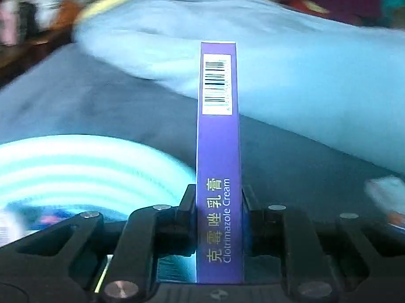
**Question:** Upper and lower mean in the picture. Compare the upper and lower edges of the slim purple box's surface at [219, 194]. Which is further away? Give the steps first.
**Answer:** Normal (right, down, forward): (-0.03, -0.40, -0.92)
Result: Upper.

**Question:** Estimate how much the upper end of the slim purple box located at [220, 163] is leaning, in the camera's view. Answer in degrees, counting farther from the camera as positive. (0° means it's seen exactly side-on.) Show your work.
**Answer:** Ends: upper [221, 42]; lower [219, 283]
Axis, lower to upper (right, down, forward): (0.03, -0.92, 0.38)
Result: 24

